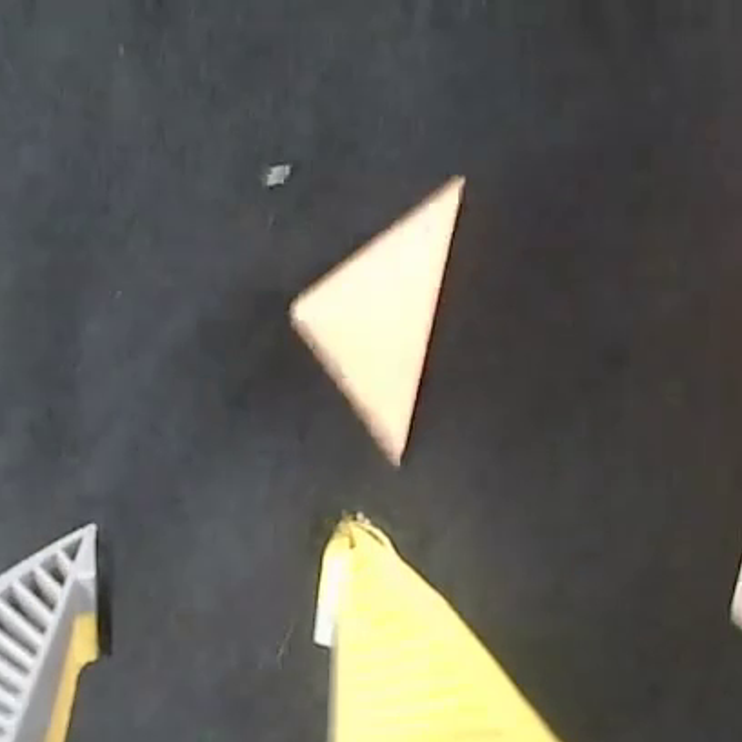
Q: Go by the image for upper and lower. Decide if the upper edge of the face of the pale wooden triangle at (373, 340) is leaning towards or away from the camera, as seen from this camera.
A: Towards.
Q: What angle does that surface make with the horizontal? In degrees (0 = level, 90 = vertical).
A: 7°.
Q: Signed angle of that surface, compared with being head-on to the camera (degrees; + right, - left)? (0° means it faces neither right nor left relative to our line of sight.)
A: 8
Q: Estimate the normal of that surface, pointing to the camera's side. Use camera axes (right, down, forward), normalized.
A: [0.13, 0.30, -0.95]
